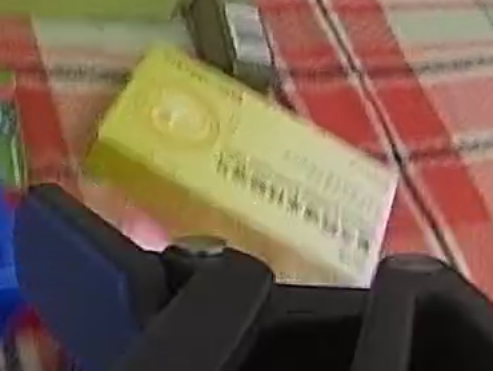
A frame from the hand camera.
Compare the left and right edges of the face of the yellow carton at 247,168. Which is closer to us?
The left edge.
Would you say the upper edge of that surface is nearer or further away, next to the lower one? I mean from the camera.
Further away.
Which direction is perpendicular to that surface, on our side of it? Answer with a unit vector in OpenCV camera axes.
x=0.42, y=-0.61, z=-0.67
